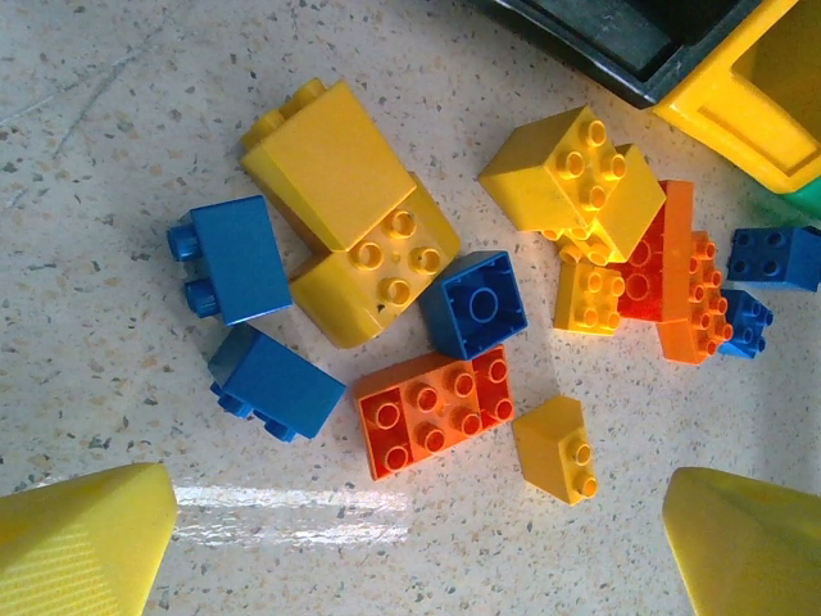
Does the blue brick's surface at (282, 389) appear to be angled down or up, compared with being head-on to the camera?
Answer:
down
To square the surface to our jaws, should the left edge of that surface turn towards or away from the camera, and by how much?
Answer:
turn it away from the camera by 30°
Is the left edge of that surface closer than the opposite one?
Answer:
yes
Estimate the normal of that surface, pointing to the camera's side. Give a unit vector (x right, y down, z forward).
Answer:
x=0.48, y=0.08, z=-0.87
